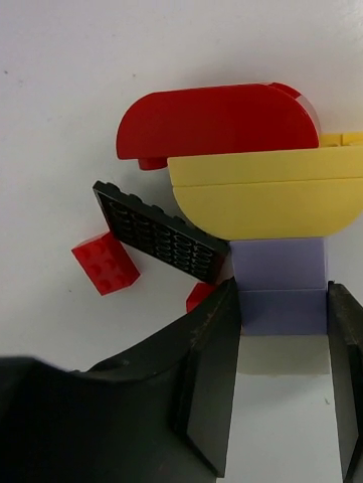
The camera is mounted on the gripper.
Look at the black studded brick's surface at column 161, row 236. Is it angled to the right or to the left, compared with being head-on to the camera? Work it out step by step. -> Normal (right, down, forward): (-0.42, 0.68, -0.60)
Result: To the left
